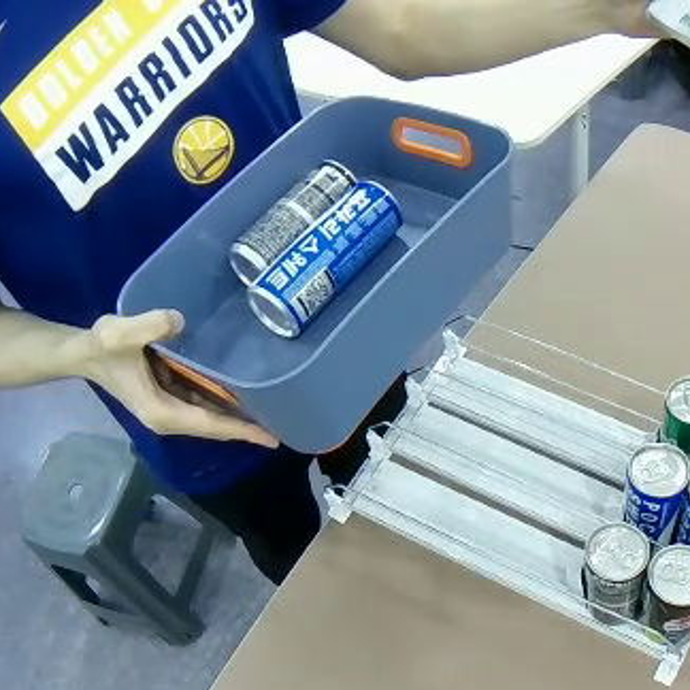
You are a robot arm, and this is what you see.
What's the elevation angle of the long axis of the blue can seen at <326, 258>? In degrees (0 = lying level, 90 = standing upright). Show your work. Ends: upper <390, 195>; lower <263, 323>
Axis, lower to upper (right, down, forward): (0.63, -0.71, 0.33)
Up: (-0.25, -0.62, -0.74)
Result: 2 degrees
